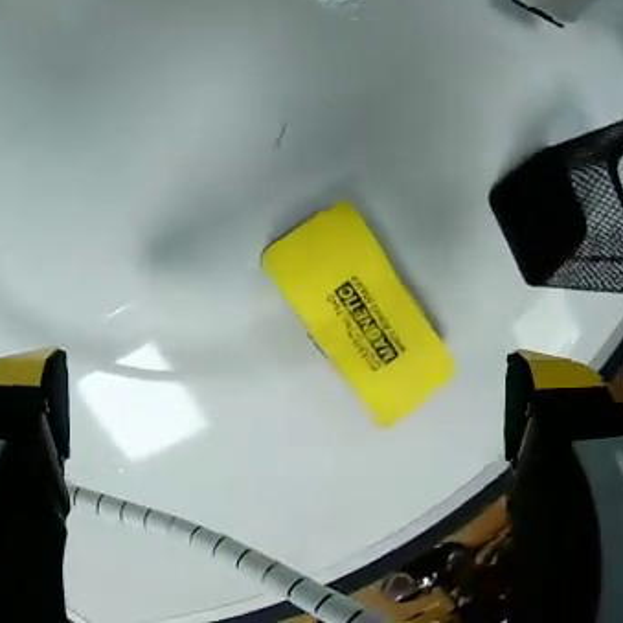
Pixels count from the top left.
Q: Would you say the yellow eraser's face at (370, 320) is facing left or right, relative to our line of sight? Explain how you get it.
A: Normal (right, down, forward): [0.15, 0.11, -0.98]
Result: Right
